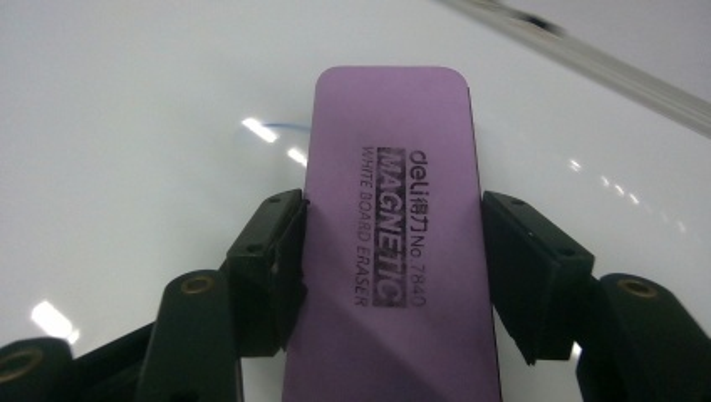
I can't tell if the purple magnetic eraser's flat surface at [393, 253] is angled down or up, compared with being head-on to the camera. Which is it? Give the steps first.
Normal (right, down, forward): x=-0.05, y=-0.36, z=-0.93
Result: up

